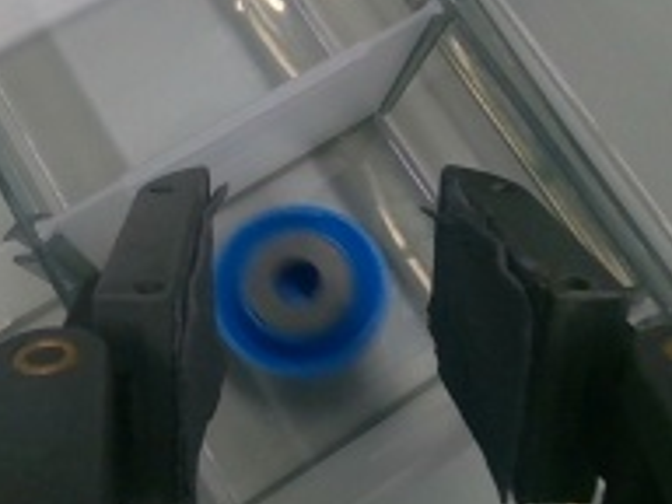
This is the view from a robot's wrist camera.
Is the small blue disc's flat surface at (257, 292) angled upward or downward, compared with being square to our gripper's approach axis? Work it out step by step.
Normal (right, down, forward): (0.20, -0.03, -0.98)
Fingers: (-0.10, -0.39, 0.91)
Result: upward

